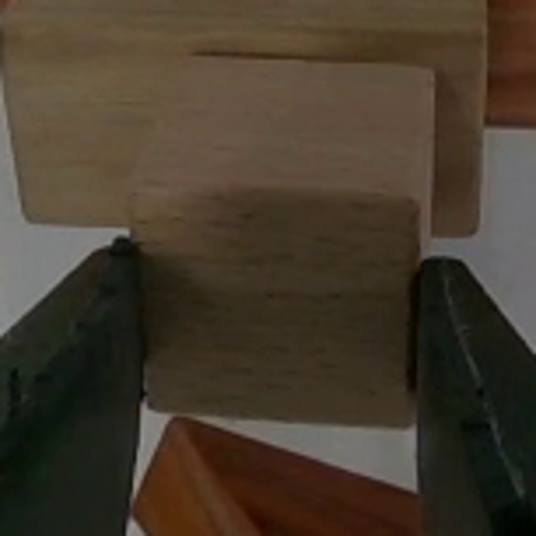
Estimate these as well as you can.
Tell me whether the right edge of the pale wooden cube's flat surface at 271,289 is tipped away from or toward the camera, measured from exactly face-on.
Toward the camera.
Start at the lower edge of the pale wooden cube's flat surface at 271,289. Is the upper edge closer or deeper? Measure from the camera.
Closer.
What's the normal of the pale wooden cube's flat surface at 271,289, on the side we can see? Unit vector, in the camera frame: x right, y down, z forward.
[-0.13, 0.57, -0.81]
